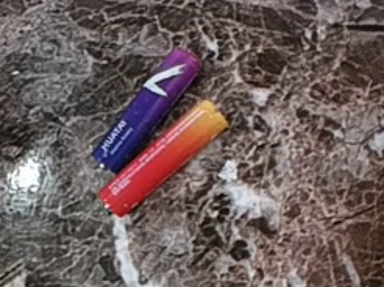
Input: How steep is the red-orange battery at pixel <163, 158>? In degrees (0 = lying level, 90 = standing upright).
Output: 0°
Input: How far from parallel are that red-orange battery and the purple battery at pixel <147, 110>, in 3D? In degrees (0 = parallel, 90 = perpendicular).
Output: 11°
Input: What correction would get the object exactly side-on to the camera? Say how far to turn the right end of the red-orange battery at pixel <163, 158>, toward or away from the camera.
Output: 0°
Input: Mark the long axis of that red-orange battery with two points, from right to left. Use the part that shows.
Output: <218, 109> and <108, 208>
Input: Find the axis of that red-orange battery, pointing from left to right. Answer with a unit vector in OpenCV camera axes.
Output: (0.75, -0.66, 0.05)
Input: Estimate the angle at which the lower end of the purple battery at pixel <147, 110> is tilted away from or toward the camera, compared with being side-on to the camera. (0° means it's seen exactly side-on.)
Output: 5° toward
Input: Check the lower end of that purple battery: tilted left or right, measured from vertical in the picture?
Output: Left
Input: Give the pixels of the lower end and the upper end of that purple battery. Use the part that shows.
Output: <105, 168> and <190, 53>
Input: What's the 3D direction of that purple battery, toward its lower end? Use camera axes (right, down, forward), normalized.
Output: (-0.61, 0.79, -0.09)
